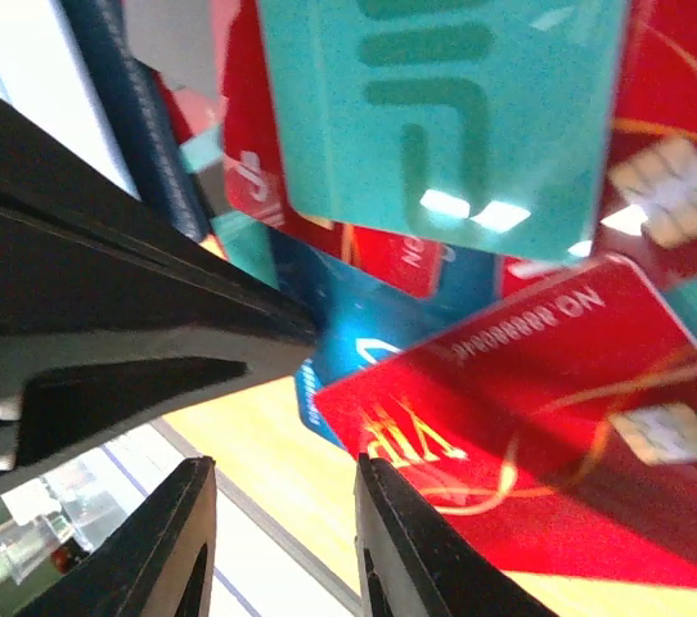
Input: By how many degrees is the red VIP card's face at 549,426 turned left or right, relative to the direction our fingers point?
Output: 45 degrees left
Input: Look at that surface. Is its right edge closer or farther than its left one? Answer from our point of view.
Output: Closer
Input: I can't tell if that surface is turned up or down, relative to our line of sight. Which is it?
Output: Down
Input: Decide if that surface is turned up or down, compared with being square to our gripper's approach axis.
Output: Down
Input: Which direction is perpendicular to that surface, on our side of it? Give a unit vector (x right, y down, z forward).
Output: [-0.62, 0.47, -0.63]
